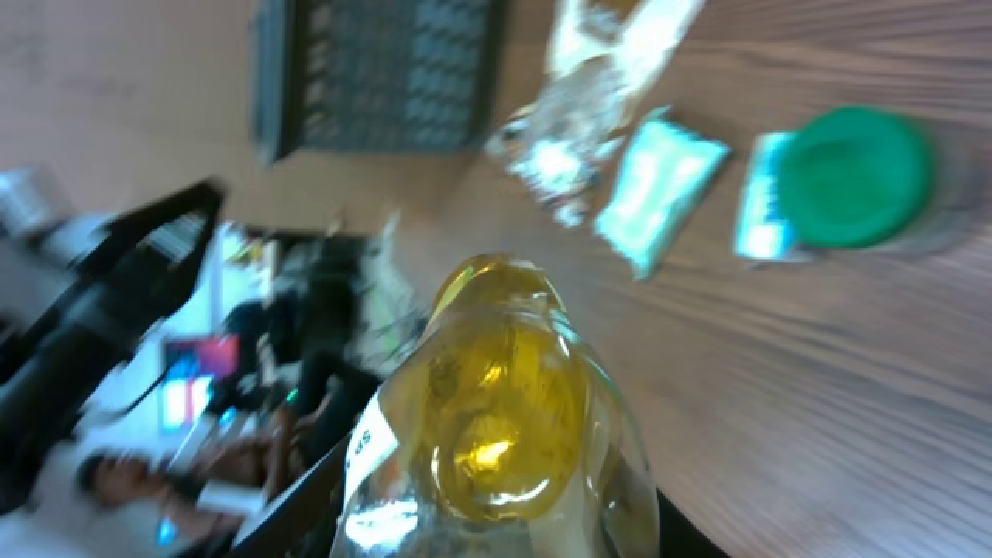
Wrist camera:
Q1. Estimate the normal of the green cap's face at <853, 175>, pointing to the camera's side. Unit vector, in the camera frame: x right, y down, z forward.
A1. (-0.85, -0.01, -0.52)

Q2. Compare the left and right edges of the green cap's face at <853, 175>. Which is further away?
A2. left

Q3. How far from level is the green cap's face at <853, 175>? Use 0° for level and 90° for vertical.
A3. 1°

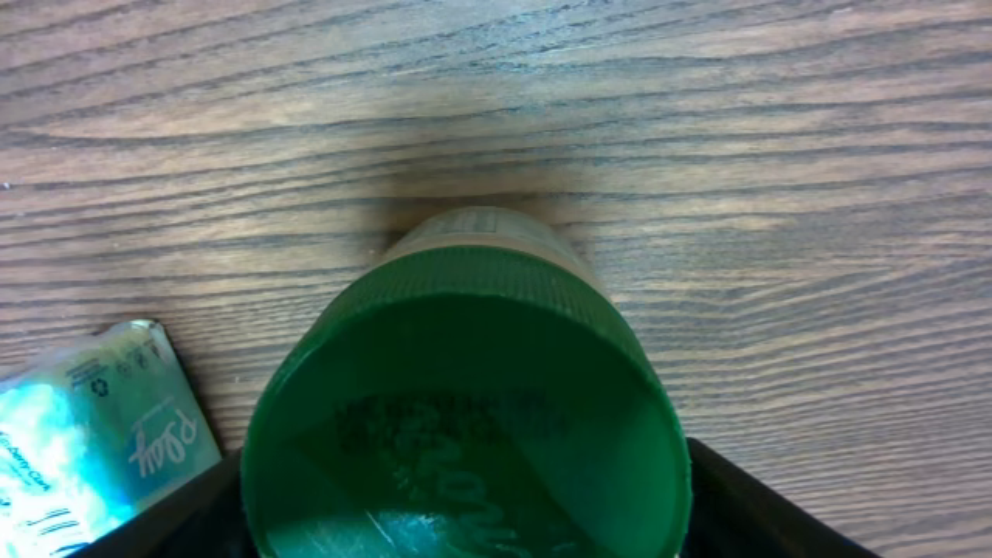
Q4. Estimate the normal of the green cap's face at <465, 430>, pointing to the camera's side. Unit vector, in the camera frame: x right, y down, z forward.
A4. (0.03, 0.22, -0.98)

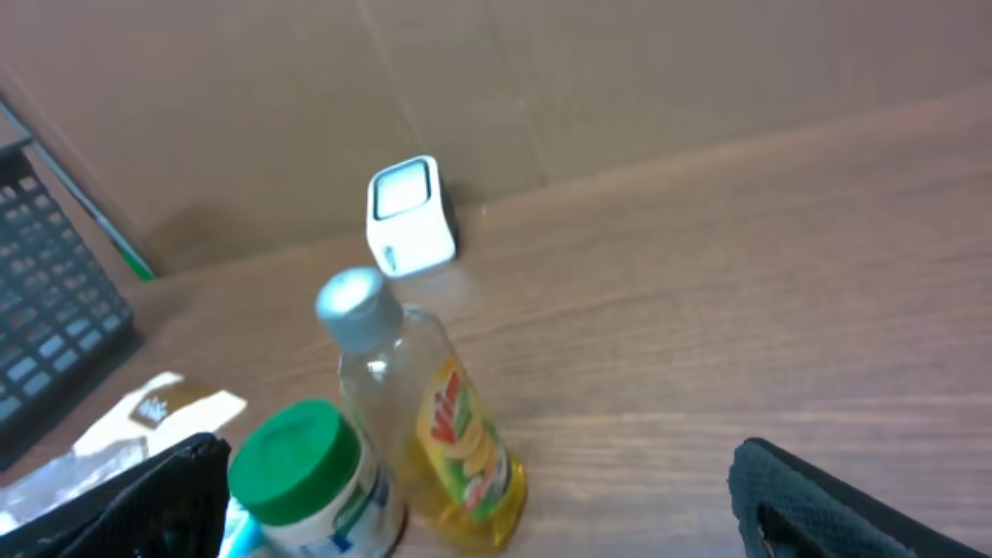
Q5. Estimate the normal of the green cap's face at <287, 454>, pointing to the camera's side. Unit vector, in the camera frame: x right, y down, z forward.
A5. (-0.33, -0.80, -0.50)

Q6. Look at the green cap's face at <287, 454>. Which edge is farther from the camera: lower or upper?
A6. upper

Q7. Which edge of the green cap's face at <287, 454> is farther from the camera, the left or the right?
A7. left

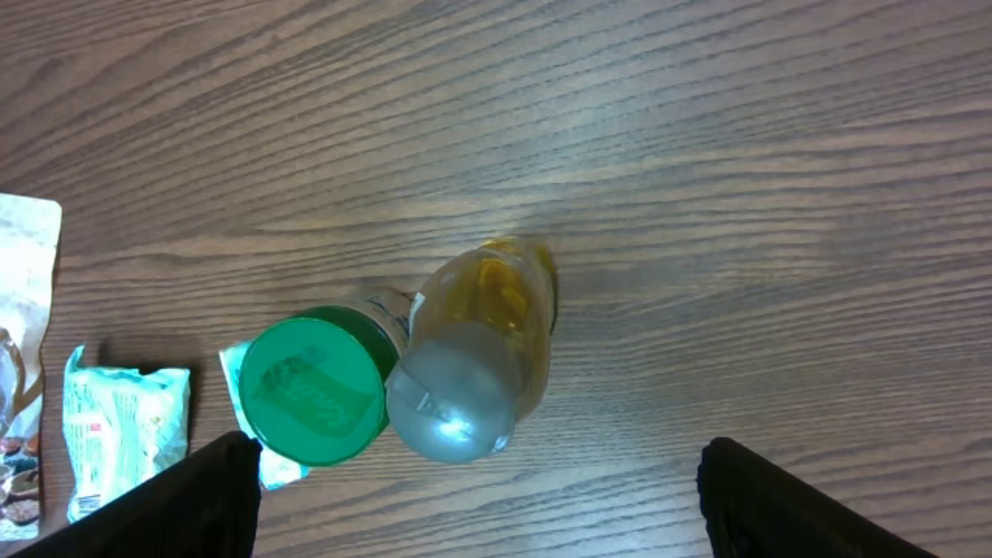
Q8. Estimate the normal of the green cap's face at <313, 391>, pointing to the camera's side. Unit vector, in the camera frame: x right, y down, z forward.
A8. (-0.13, 0.12, -0.98)

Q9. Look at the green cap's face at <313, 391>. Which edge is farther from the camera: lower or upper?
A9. lower

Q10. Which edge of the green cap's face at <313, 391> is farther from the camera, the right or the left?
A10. left

